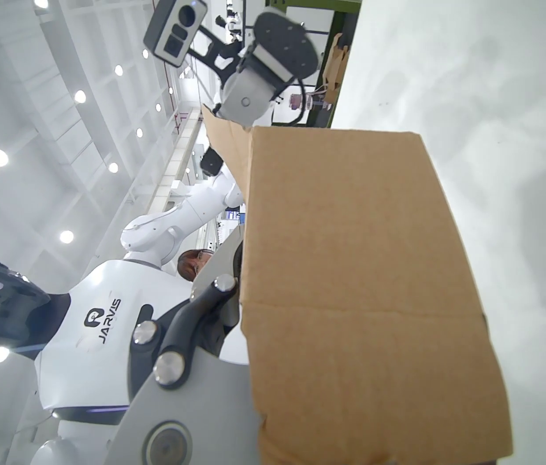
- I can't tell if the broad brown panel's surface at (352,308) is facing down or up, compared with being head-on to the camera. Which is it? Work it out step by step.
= Normal (right, down, forward): [0.05, -0.46, -0.88]
Result: up
